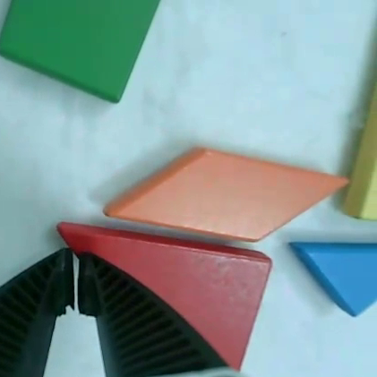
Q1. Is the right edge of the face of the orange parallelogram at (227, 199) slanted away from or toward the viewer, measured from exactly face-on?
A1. Away from the viewer.

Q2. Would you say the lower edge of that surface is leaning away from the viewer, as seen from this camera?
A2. Yes.

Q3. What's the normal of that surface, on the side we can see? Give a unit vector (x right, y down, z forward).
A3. x=0.30, y=0.24, z=-0.92

